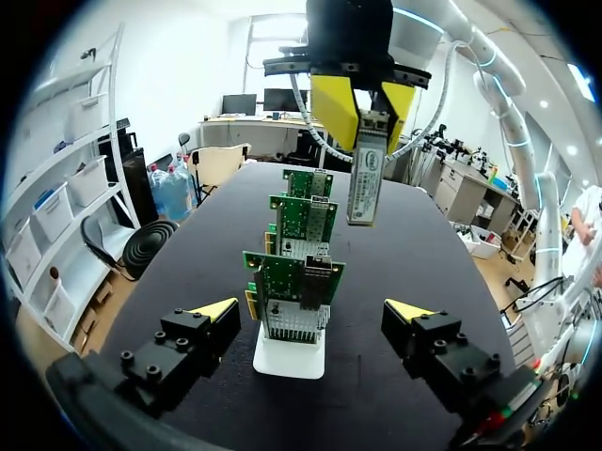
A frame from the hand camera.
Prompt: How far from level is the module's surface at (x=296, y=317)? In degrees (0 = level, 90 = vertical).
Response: 87 degrees

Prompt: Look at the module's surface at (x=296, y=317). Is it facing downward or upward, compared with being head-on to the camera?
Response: downward

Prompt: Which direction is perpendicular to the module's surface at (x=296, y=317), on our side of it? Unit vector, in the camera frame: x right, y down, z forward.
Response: (-0.08, 0.53, -0.84)

